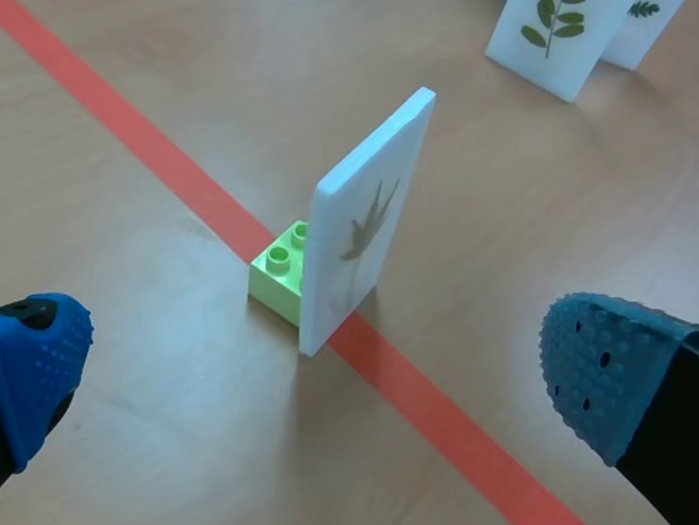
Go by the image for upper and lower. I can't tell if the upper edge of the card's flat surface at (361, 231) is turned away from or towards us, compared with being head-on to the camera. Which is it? Towards
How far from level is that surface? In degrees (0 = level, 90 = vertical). 85°
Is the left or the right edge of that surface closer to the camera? Left
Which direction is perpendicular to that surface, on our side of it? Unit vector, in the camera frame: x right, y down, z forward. (0.82, 0.51, -0.27)
